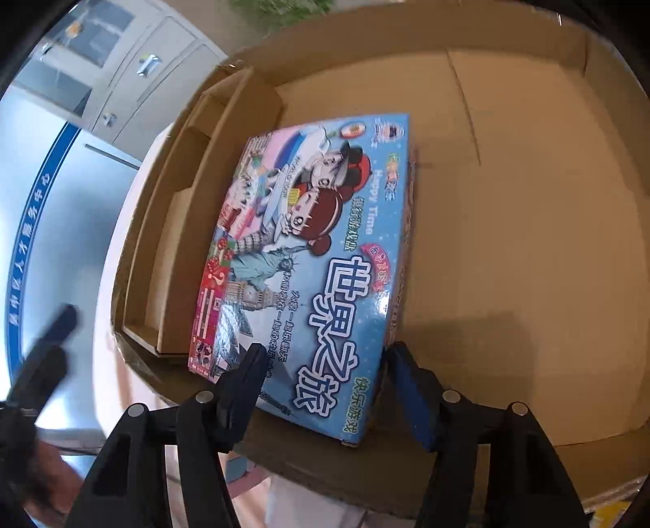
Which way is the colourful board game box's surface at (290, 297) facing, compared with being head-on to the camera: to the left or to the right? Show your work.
Normal (right, down, forward): (-0.41, -0.26, -0.87)
Result: to the left
